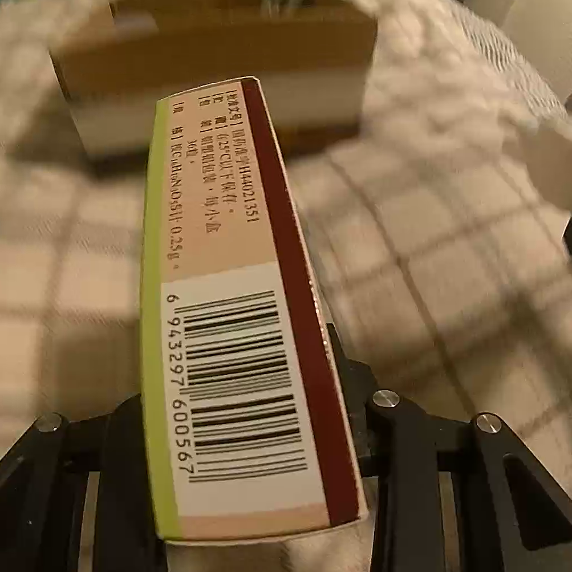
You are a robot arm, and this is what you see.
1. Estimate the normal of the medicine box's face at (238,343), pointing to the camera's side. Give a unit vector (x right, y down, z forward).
(-0.05, -0.41, -0.91)
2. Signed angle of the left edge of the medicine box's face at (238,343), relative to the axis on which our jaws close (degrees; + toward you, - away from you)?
-7
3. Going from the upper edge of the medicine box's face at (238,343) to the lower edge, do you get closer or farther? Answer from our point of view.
Closer.
